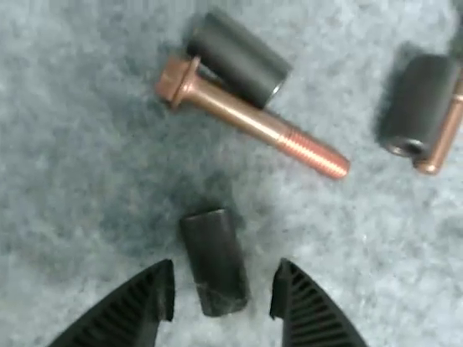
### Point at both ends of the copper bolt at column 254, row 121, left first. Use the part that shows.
column 162, row 72 and column 348, row 171

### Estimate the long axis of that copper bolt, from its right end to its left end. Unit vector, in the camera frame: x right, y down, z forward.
(-0.86, -0.41, -0.30)

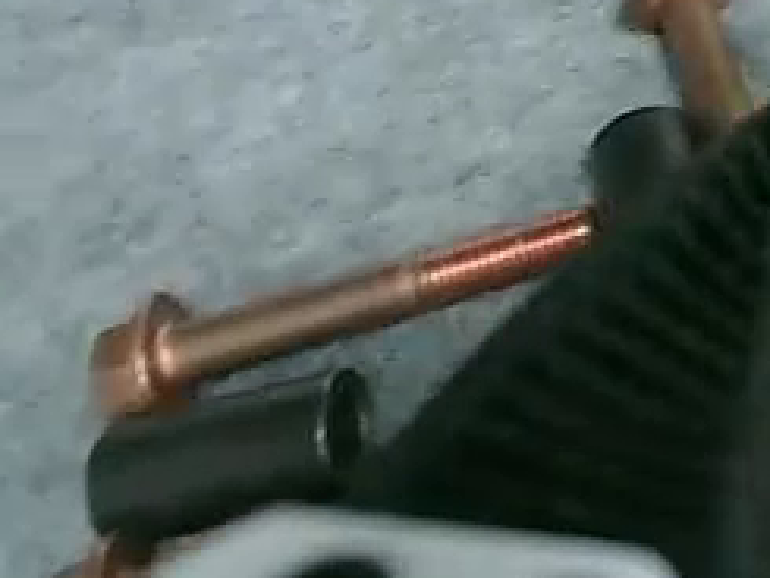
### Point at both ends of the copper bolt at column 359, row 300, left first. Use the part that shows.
column 89, row 373 and column 596, row 233

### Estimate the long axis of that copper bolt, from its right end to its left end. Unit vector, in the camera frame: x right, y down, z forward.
(-0.95, 0.22, 0.24)

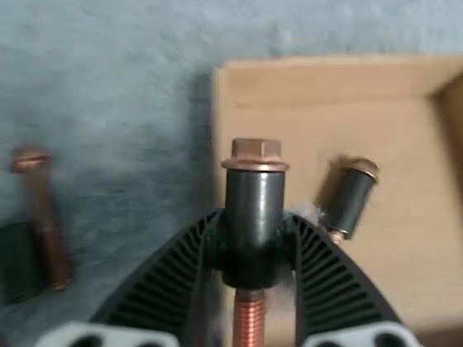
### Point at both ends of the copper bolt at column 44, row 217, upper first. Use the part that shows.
column 27, row 146 and column 62, row 289

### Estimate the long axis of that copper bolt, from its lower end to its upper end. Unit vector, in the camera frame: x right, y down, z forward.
(-0.37, -0.89, 0.28)

